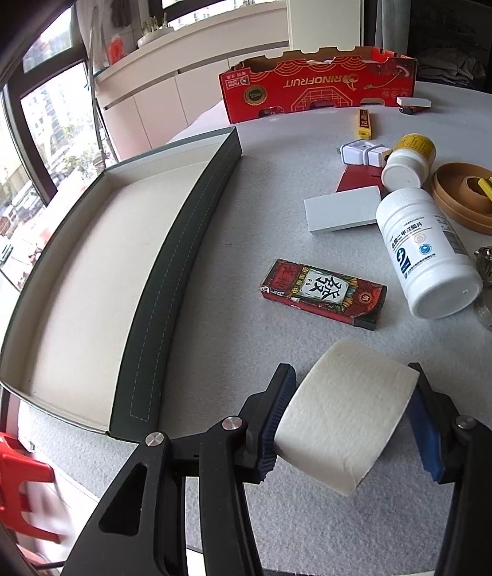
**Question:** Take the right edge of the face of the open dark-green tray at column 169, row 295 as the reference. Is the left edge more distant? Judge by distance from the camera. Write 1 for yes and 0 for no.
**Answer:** 0

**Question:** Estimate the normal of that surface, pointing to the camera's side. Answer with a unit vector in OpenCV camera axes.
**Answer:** x=0.95, y=-0.05, z=-0.30

